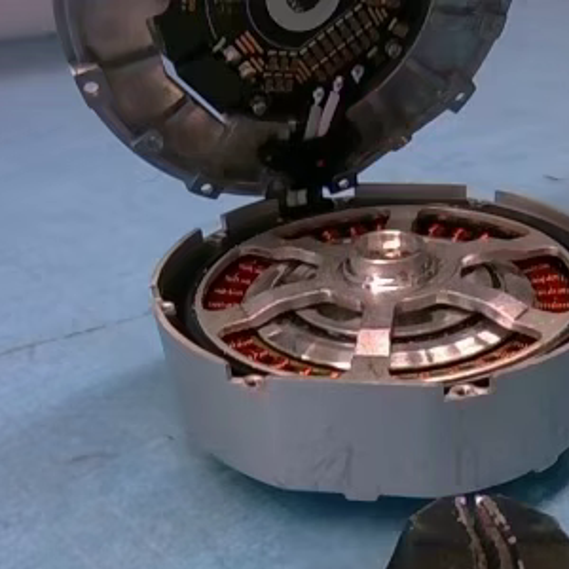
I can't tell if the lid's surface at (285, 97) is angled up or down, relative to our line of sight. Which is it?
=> Down.
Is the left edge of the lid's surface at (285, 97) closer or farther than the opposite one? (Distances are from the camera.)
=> Closer.
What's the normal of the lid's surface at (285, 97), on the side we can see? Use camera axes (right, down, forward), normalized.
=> x=0.42, y=0.51, z=-0.75
